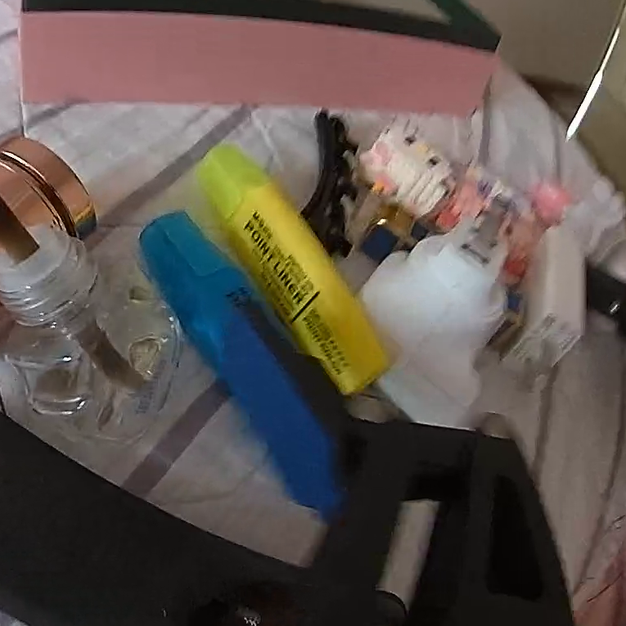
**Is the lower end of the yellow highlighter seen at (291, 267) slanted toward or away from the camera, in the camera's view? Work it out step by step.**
Ends: lower (366, 385); upper (209, 152)
Axis, upper to lower (right, down, forward): [0.53, 0.78, -0.32]
Result: toward the camera

